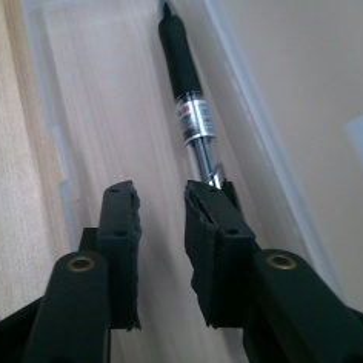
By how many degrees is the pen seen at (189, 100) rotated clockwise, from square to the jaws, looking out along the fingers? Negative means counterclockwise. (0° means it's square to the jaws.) -14
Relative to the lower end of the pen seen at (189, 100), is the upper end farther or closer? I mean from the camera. Farther.
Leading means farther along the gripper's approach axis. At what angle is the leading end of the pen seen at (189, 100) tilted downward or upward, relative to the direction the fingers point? Up by 60°.
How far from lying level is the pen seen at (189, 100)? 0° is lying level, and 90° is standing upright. 5°.
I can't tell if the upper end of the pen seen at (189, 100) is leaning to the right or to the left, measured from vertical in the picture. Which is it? Left.
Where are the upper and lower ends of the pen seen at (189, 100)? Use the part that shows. (163, 2) and (212, 189)
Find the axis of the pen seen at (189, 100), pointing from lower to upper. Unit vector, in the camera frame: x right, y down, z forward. (-0.23, -0.96, 0.18)
